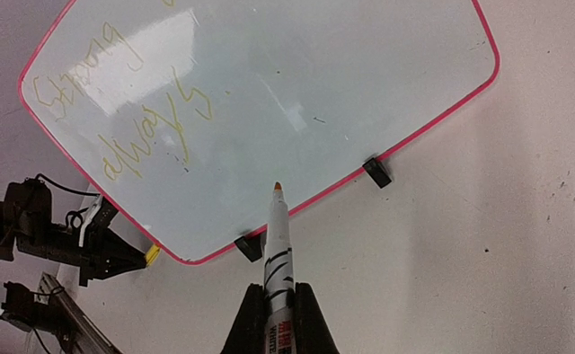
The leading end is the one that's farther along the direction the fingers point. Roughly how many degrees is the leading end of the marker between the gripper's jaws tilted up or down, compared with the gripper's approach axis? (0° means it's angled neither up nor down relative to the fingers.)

up by 1 degree

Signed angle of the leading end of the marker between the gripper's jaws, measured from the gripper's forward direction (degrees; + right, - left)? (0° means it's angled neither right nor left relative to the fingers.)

0

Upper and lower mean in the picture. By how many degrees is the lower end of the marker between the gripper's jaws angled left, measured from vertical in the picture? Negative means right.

0

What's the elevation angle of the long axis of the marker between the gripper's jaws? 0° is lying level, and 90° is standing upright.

22 degrees

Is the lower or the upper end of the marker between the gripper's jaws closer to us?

the lower end

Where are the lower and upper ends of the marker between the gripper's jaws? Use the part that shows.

(x=278, y=353) and (x=279, y=182)

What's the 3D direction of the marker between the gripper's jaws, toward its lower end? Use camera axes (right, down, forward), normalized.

(0.02, 0.57, -0.82)

